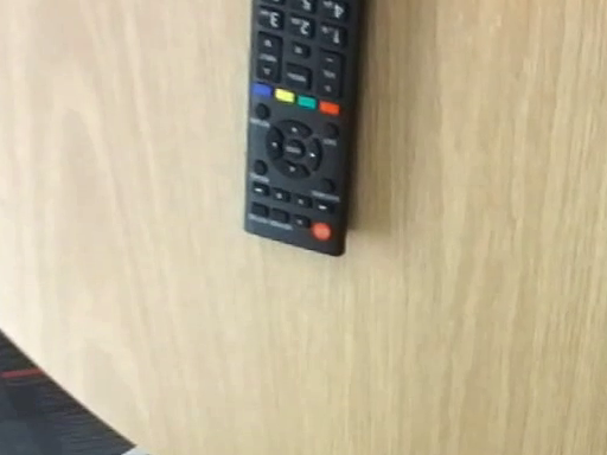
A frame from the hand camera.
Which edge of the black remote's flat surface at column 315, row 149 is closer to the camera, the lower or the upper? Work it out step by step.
Normal (right, down, forward): [-0.48, 0.21, -0.86]
Result: the upper edge
